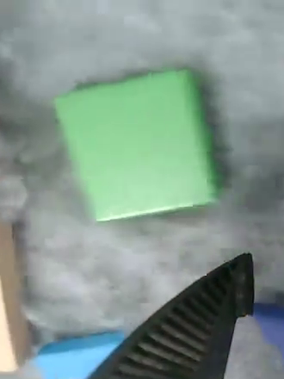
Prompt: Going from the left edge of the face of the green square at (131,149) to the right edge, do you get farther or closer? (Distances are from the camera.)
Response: Closer

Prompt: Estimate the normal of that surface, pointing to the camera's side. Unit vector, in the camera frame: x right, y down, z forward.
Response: x=-0.33, y=0.22, z=-0.92

